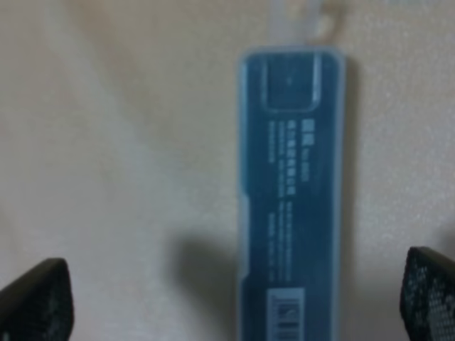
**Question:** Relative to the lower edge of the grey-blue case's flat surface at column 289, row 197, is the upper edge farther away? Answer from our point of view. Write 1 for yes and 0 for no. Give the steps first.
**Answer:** Normal (right, down, forward): (-0.03, 0.14, -0.99)
Result: 0

